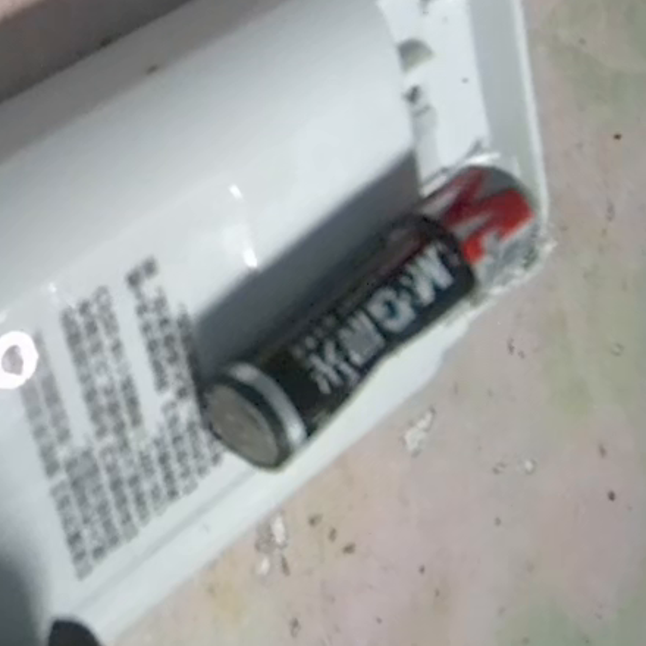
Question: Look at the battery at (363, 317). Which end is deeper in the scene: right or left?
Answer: The right end.

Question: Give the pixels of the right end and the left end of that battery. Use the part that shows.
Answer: (516, 182) and (222, 444)

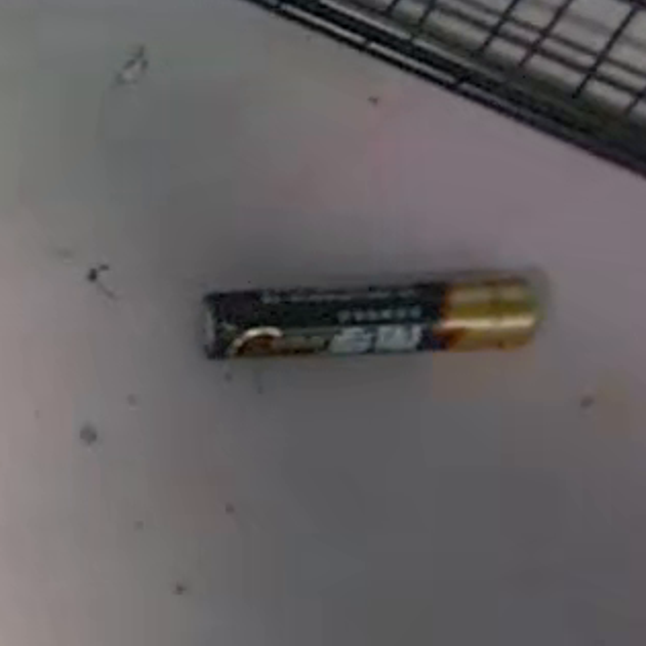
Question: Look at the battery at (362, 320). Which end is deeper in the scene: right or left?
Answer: The right end.

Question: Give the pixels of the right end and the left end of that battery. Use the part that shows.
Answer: (539, 310) and (202, 329)

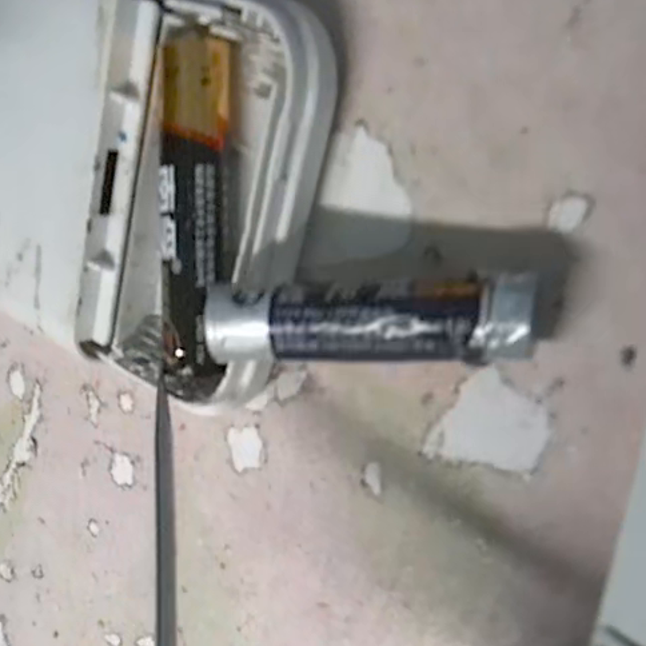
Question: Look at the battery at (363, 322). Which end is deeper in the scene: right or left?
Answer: The left end.

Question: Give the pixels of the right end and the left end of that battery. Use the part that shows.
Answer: (536, 315) and (204, 329)

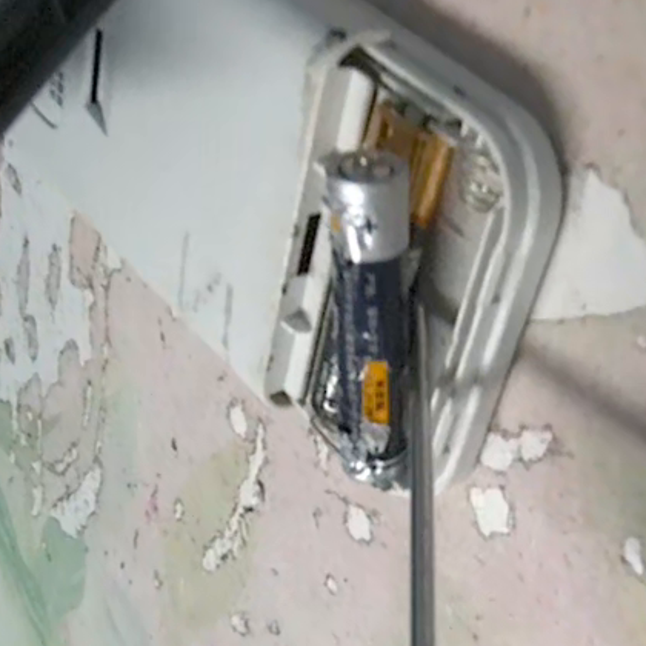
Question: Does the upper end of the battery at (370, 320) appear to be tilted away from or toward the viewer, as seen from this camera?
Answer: Toward.

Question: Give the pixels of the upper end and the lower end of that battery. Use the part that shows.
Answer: (371, 149) and (370, 483)

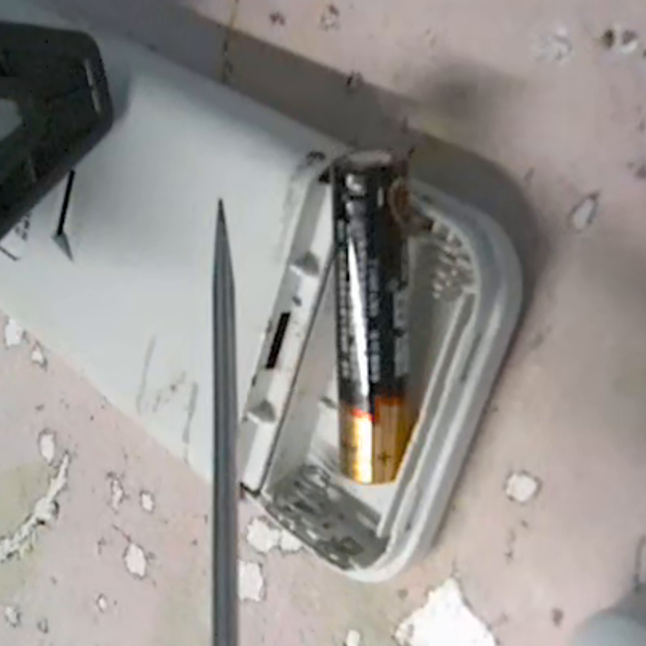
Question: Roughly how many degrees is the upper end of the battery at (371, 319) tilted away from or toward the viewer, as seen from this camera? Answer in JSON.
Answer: {"direction": "toward", "degrees": 7}

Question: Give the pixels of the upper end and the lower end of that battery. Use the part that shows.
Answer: (367, 151) and (375, 484)

